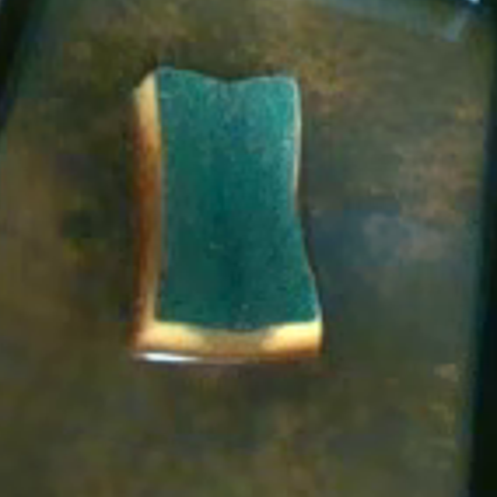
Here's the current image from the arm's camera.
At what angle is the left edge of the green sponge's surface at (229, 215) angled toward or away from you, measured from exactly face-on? 10° toward me.
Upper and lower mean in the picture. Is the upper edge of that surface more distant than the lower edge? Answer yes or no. Yes.
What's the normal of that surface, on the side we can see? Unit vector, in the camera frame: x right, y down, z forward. [0.17, -0.42, -0.89]
